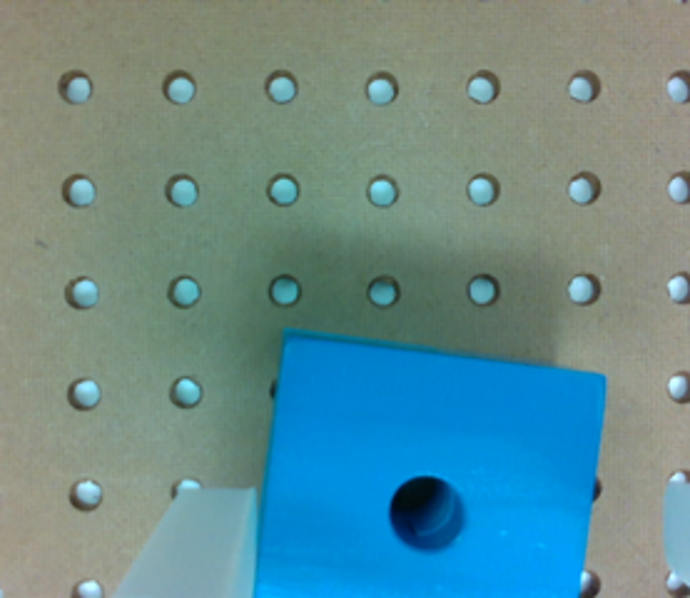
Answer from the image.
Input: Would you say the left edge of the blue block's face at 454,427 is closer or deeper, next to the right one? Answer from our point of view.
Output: Closer.
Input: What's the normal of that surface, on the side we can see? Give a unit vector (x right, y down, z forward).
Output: [0.08, 0.04, -1.00]
